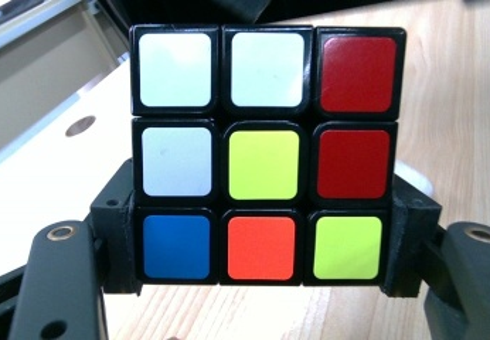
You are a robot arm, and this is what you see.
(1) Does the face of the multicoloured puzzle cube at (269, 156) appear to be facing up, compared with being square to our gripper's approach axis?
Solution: Yep.
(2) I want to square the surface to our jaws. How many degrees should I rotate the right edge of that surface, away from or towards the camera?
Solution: Turn it away from the camera by 3°.
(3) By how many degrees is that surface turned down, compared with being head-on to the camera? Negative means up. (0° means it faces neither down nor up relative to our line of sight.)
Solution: 7
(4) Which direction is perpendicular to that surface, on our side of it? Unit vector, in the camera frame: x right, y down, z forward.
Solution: [0.05, 0.16, -0.99]
